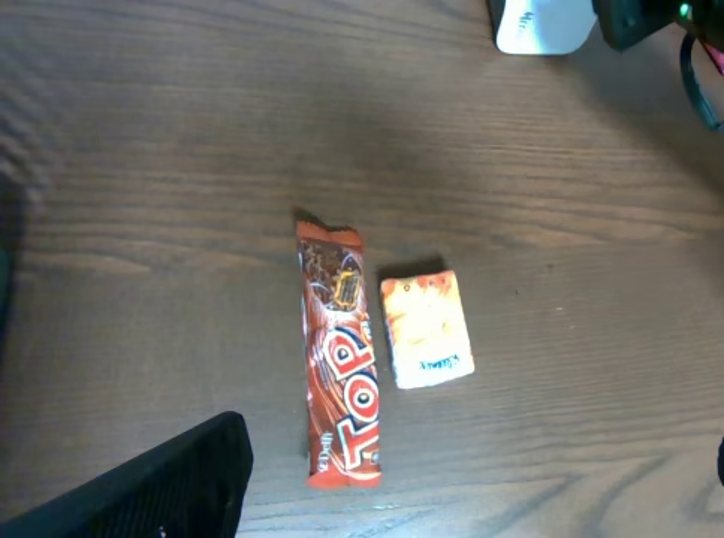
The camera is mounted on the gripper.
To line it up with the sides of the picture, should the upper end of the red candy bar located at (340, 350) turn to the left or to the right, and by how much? Turn it 4 degrees right
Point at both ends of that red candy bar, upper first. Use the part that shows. (332, 219) and (350, 489)
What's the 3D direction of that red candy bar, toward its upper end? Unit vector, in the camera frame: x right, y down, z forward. x=-0.07, y=-0.97, z=0.24
